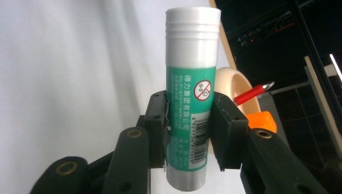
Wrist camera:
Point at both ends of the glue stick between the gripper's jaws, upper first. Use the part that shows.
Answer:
(x=193, y=7) and (x=184, y=191)
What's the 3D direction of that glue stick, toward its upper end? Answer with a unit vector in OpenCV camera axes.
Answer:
[0.02, -0.96, -0.27]
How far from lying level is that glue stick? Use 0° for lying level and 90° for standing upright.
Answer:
27 deg
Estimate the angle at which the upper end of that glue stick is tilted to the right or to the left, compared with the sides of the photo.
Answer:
right by 3 deg
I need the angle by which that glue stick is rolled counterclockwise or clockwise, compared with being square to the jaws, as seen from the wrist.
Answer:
CW by 1 deg
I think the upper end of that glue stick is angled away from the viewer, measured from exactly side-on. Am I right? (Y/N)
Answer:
N
